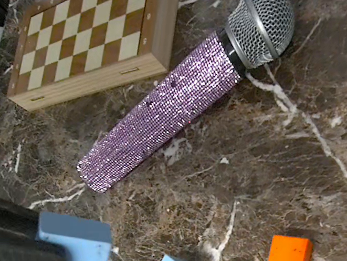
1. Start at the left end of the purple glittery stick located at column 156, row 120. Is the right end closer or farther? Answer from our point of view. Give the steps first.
Ends: right column 229, row 56; left column 84, row 181
Axis, left to right (right, down, forward): x=0.76, y=-0.56, z=-0.31
Result: closer
